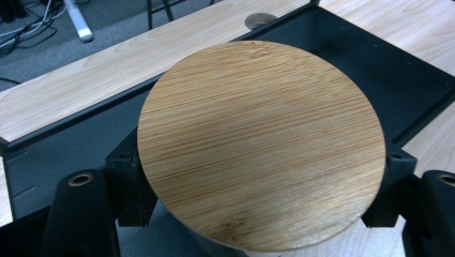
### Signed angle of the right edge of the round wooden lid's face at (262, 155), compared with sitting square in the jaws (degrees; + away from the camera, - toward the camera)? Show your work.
Normal (right, down, forward): (0.02, -0.52, -0.85)
Line between the fingertips: (1.00, 0.00, 0.00)
Result: 1

